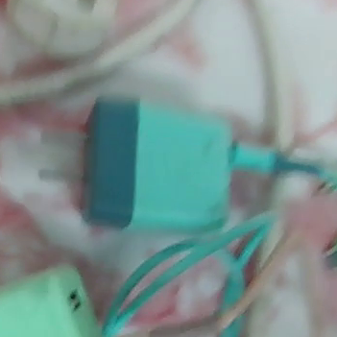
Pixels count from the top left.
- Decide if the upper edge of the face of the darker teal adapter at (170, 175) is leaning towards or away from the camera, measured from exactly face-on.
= away from the camera
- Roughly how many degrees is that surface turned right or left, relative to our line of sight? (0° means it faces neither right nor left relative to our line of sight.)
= 17° right
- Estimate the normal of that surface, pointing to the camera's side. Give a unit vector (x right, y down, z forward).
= [0.28, -0.21, -0.94]
